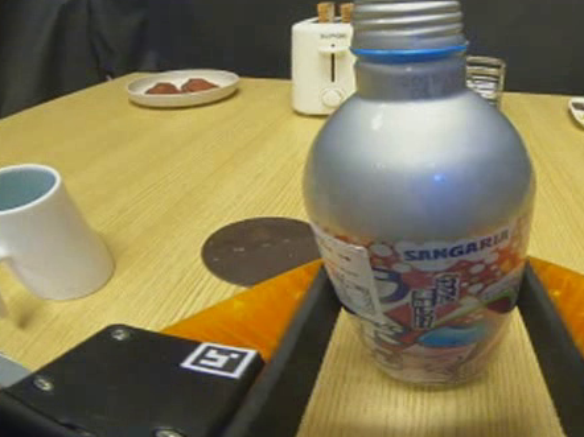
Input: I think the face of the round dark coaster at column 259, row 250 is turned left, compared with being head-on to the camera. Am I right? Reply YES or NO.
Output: YES
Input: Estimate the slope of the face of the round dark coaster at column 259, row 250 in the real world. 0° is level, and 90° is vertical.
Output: 1°.
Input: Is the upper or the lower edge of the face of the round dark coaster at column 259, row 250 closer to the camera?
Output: Lower.
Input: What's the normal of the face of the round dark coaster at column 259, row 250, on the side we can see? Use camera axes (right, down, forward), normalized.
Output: x=-0.11, y=-0.82, z=-0.56
